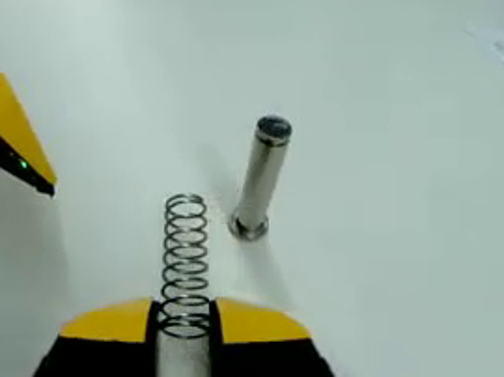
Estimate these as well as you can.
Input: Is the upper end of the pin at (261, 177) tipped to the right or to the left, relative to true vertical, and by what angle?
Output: 0 degrees
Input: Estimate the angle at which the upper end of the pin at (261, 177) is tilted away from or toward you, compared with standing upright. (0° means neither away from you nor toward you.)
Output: 0 degrees
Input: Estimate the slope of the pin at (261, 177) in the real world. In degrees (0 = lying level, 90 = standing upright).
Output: 90 degrees
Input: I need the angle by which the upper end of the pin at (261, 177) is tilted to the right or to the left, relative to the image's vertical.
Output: right by 16 degrees
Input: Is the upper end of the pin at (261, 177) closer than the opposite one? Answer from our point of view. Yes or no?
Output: yes
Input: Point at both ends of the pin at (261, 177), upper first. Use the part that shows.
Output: (277, 116) and (243, 239)
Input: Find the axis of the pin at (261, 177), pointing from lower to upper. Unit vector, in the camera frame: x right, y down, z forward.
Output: (0.16, -0.59, -0.79)
